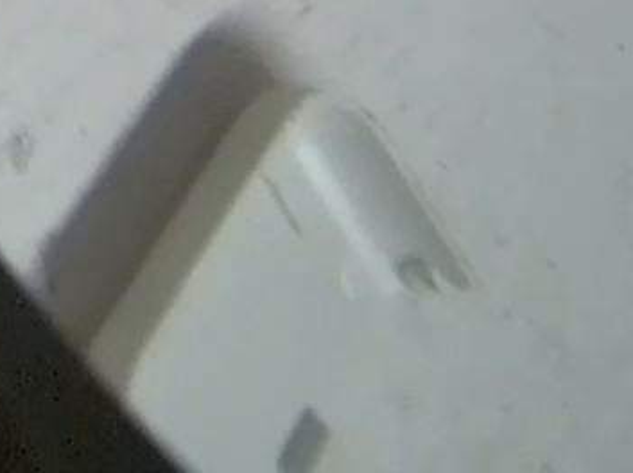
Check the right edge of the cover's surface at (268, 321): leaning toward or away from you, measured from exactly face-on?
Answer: Away
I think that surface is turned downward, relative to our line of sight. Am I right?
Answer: Yes
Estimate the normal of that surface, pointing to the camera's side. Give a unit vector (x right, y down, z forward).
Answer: [0.80, 0.22, -0.56]
